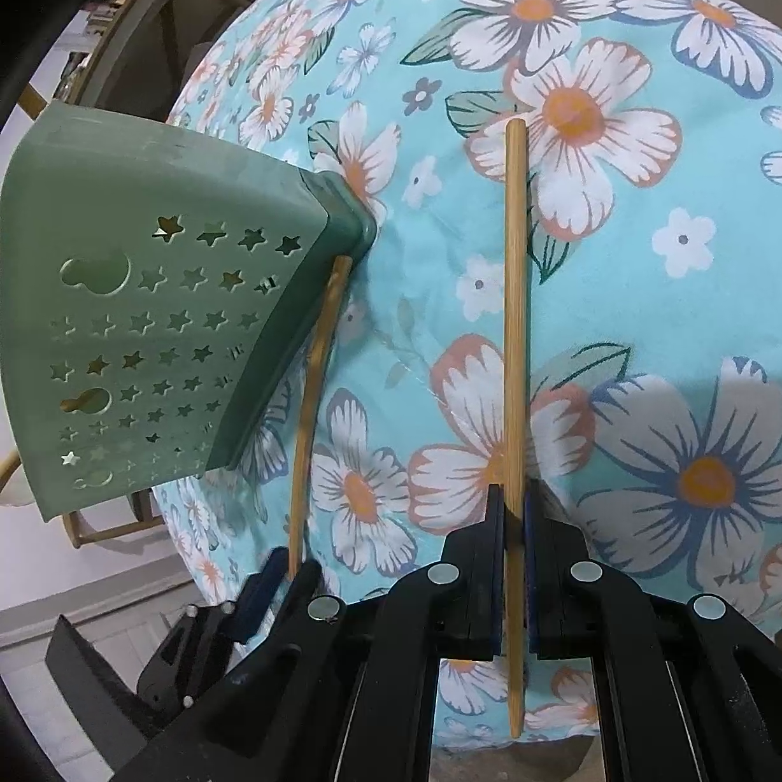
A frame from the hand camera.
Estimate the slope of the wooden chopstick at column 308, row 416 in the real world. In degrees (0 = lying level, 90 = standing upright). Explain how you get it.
Ends: upper column 344, row 255; lower column 295, row 579
Axis, lower to upper (right, down, forward): [0.23, -0.93, -0.28]
Up: [-0.63, 0.08, -0.77]
Result: 0 degrees
